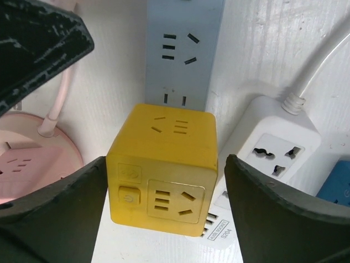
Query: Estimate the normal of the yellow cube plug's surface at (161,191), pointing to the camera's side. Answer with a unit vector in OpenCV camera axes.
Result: x=-0.09, y=0.43, z=-0.90
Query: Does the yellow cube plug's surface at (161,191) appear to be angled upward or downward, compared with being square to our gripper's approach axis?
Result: upward
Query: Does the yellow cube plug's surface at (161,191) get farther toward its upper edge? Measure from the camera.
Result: no
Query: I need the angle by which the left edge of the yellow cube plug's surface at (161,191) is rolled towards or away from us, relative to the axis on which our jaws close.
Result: 7° away from us
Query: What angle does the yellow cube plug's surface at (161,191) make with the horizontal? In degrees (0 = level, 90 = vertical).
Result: 7°
